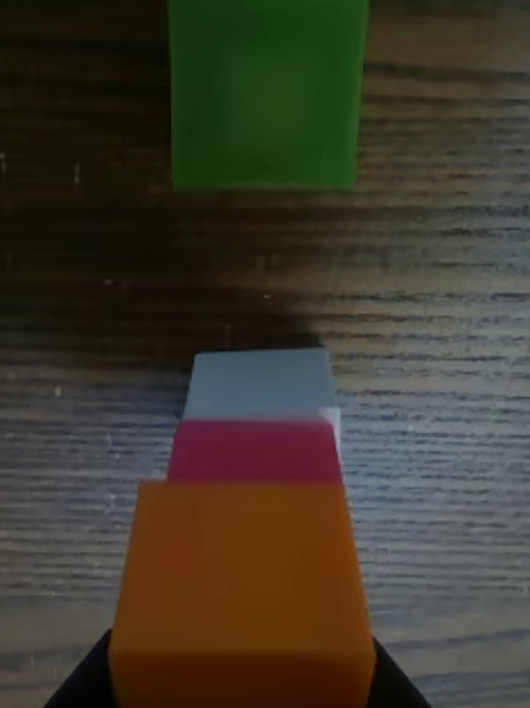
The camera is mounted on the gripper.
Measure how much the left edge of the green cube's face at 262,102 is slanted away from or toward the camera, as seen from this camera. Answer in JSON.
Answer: {"direction": "toward", "degrees": 2}
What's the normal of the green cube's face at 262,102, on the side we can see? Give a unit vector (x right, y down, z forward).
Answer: x=0.03, y=0.37, z=-0.93
